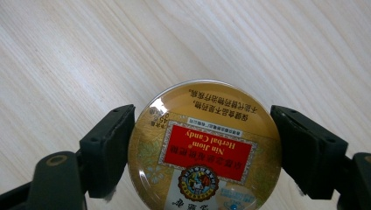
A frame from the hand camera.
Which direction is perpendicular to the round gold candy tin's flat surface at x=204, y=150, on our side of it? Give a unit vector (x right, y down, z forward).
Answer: [0.02, 0.05, -1.00]
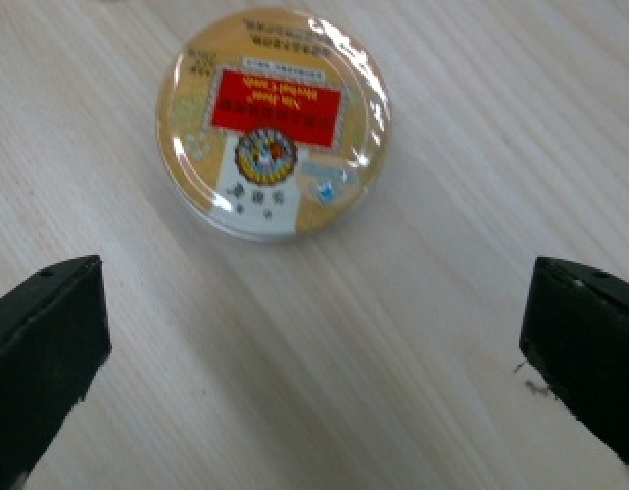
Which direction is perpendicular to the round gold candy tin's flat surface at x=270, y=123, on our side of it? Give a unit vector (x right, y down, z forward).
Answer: [0.10, -0.07, -0.99]
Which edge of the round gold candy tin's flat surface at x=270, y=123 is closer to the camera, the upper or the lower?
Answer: the lower edge
